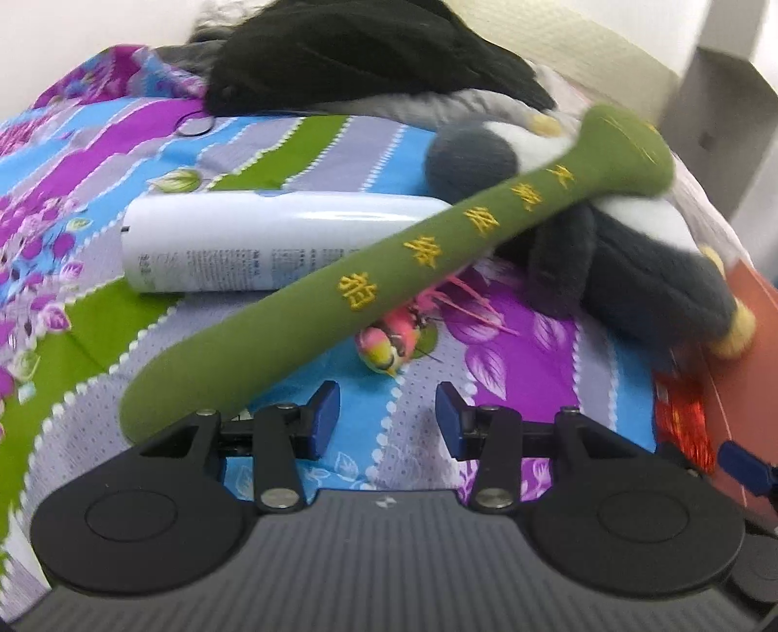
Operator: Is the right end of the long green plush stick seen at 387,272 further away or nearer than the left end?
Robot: Further away.
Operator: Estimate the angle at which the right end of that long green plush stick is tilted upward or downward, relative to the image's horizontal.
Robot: 29 degrees up.
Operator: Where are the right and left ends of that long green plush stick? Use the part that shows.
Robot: 660,132 and 121,427
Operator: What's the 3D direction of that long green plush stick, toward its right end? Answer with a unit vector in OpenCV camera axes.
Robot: (0.82, -0.49, 0.30)
